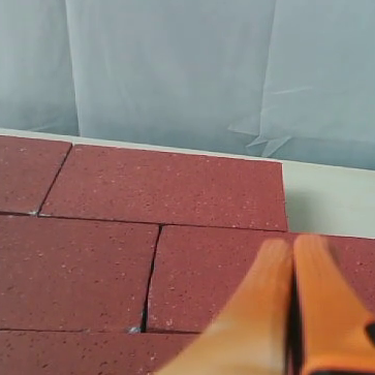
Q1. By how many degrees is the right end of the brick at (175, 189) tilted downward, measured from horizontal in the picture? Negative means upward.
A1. 5

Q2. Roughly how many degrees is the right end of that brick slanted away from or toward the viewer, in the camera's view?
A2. 4° toward.

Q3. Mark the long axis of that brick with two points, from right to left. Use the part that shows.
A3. (289, 199) and (47, 178)

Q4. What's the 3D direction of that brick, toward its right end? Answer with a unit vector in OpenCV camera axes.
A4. [0.99, 0.10, -0.04]

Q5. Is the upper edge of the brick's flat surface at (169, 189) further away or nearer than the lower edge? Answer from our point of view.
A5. Further away.

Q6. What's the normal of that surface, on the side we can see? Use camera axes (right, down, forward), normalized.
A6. [0.05, -0.76, -0.65]

